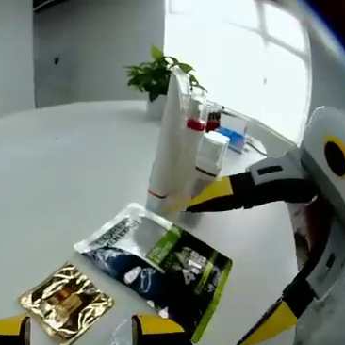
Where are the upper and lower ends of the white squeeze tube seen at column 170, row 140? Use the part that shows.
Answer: column 179, row 68 and column 152, row 211
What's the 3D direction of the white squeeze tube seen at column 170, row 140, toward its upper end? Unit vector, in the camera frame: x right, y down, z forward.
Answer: [0.26, -0.87, -0.42]
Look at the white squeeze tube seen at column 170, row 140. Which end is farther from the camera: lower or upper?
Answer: lower
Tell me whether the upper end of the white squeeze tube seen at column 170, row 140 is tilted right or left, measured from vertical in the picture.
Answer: right
